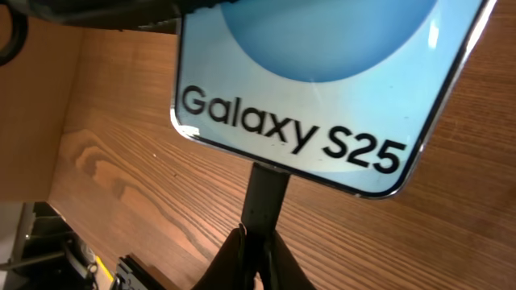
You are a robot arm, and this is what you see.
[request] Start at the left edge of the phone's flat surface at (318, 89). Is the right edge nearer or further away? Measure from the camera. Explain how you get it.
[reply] Normal (right, down, forward): x=-0.42, y=0.16, z=-0.89
Result: nearer
